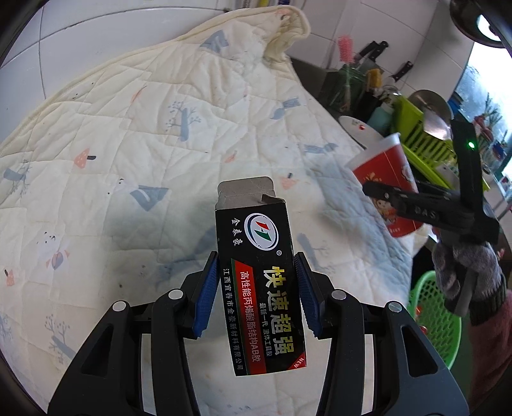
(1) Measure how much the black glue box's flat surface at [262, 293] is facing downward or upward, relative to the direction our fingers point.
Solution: 36° up
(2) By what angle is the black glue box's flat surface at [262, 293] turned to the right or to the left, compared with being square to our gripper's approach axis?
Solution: 3° right
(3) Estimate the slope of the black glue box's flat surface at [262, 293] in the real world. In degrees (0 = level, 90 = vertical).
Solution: 19°
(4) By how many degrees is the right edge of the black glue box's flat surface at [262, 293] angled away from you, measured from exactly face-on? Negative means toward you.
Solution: 4
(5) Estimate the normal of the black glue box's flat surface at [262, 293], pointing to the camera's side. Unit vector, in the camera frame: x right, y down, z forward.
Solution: x=0.04, y=-0.35, z=-0.94
